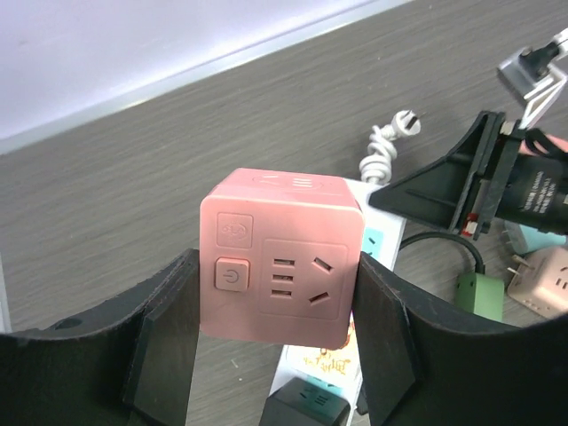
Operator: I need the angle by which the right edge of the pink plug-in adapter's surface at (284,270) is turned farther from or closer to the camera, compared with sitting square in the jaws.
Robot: 1 degree closer
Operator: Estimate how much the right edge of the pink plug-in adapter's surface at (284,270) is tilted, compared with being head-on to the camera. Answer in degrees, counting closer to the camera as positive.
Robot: 0
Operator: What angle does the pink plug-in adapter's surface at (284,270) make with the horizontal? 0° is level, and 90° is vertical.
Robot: 30 degrees
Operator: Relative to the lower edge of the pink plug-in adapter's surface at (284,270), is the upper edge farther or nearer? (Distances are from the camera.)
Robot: nearer
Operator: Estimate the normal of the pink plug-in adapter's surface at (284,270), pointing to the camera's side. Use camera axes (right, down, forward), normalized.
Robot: x=0.00, y=0.24, z=-0.97
